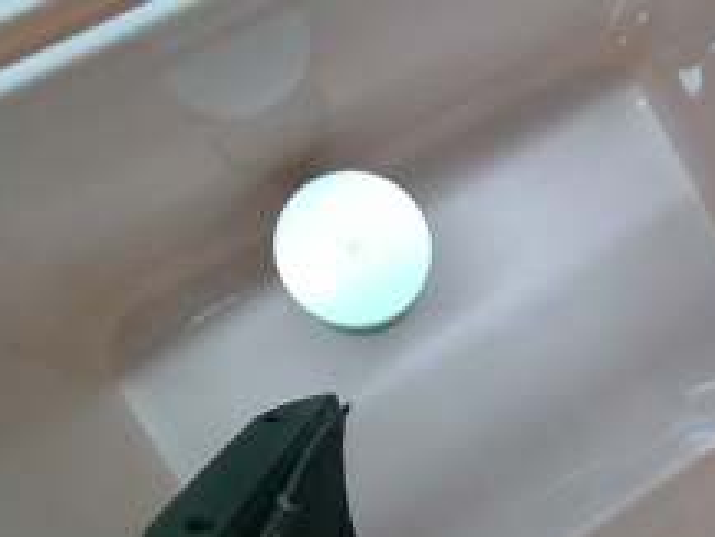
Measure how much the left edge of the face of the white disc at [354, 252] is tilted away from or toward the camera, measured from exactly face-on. away from the camera by 3°
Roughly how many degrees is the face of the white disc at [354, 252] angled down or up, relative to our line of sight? up by 9°
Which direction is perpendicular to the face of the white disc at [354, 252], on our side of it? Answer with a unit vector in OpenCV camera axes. x=-0.04, y=-0.13, z=-0.99
